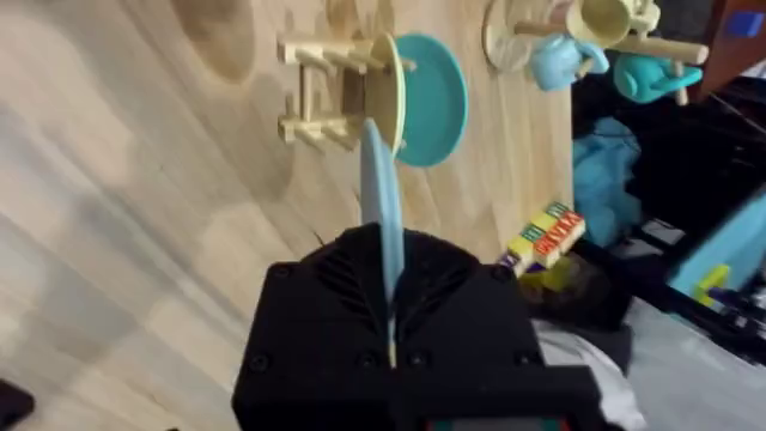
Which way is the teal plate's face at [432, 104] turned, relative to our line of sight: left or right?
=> Left
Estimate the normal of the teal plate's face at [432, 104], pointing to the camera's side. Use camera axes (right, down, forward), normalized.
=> [-0.69, 0.29, -0.67]
